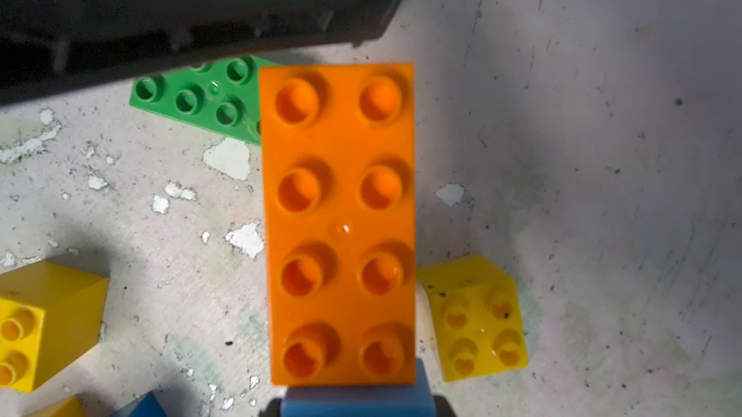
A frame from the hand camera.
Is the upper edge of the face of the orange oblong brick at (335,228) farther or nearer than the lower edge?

nearer

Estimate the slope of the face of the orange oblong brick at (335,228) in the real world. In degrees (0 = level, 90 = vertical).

2 degrees

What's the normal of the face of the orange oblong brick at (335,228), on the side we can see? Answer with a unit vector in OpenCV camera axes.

(0.08, 0.10, -0.99)

